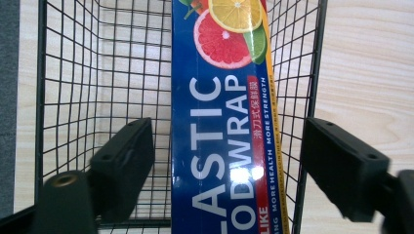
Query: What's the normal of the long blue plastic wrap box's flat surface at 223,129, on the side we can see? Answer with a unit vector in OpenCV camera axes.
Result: x=0.10, y=-0.20, z=-0.98
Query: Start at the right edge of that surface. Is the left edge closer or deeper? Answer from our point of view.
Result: closer
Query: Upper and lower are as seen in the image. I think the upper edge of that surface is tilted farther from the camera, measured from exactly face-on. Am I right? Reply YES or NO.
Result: YES
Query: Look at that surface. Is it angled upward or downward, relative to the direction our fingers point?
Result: up
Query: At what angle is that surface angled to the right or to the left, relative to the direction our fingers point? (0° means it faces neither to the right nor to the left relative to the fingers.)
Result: 7° right
